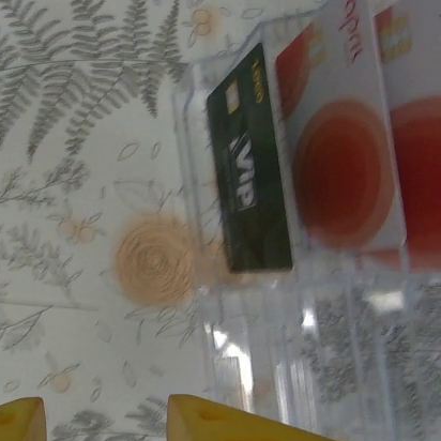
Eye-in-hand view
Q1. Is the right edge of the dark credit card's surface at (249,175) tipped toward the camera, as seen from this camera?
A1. Yes

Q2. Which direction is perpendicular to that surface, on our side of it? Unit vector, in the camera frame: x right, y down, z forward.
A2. [-0.90, 0.08, -0.43]

